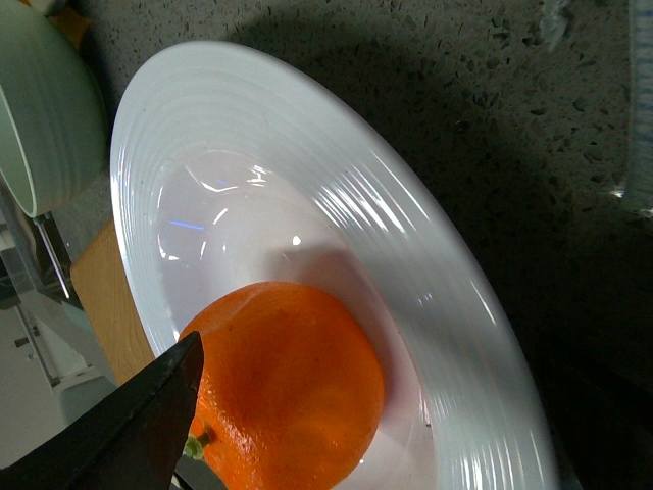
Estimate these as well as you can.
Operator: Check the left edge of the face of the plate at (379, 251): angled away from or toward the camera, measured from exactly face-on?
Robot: away
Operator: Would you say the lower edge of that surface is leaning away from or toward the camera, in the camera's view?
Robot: away
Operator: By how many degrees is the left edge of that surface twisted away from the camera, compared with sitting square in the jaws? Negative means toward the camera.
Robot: 47
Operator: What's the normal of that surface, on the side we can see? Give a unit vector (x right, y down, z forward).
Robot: [-0.73, 0.35, -0.58]
